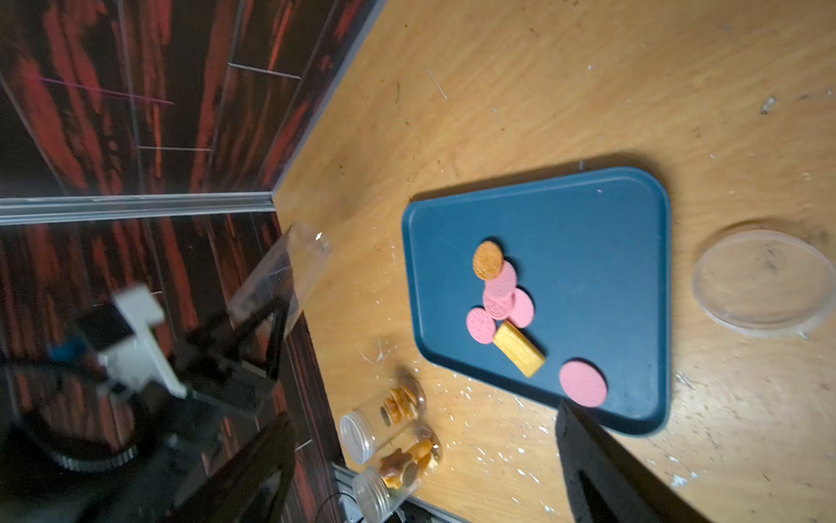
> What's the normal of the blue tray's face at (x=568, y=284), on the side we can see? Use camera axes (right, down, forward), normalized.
x=-0.72, y=0.17, z=-0.67
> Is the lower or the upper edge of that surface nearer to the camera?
upper
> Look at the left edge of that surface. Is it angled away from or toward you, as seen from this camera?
away
